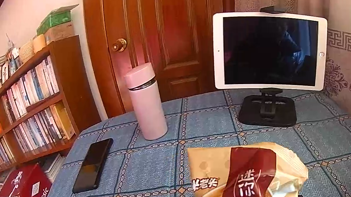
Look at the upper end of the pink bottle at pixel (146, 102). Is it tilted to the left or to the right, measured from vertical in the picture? To the left.
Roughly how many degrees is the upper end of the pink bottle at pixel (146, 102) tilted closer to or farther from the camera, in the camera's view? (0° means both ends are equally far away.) 23 deg closer to the camera.
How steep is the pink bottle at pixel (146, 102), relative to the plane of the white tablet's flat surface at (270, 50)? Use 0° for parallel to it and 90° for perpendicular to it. 10 deg.
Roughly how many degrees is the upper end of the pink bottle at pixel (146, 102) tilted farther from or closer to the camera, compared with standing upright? 1 deg closer to the camera.
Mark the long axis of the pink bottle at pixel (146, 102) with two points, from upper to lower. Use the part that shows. (139, 65) and (156, 138)
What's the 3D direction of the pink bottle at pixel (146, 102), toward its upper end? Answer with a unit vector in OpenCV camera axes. [-0.16, -0.90, -0.39]
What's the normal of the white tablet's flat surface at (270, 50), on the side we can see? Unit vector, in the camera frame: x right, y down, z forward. [-0.34, 0.27, -0.90]
